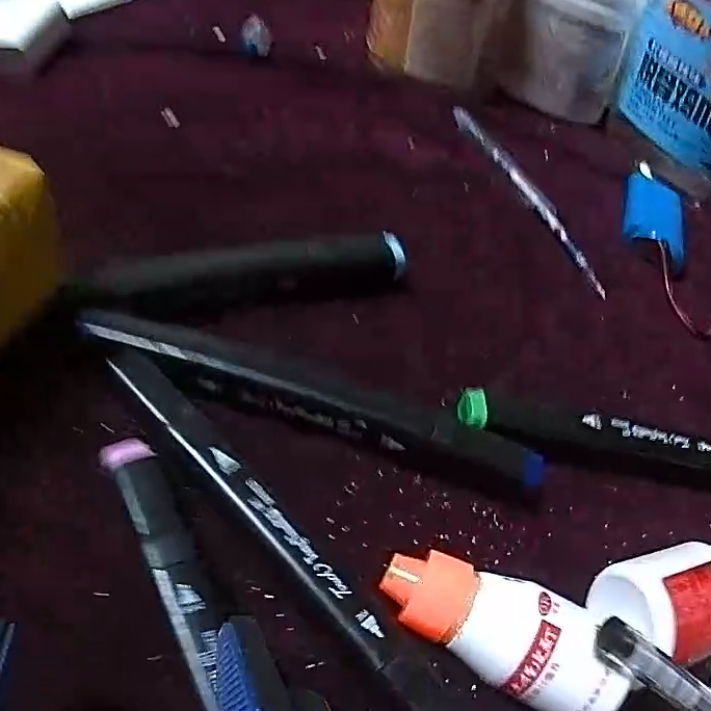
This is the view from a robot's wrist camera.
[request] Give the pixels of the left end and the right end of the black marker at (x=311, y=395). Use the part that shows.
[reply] (x=76, y=320) and (x=540, y=484)
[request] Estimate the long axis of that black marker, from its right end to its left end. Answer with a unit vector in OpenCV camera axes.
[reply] [-0.95, -0.31, -0.01]
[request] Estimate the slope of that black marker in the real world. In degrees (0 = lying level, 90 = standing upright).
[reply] 0°
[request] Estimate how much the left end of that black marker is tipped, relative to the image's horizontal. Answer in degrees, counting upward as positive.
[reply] 19
